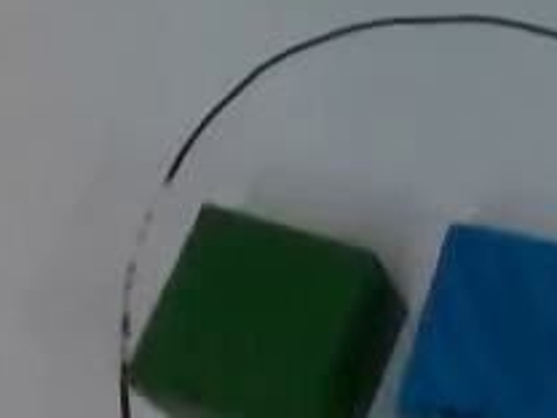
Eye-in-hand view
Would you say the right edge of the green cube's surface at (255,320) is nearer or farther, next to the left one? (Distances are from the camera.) Nearer
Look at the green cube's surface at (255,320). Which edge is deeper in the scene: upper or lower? Upper
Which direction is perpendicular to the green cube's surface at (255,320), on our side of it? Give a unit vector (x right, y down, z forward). [-0.22, -0.34, -0.91]
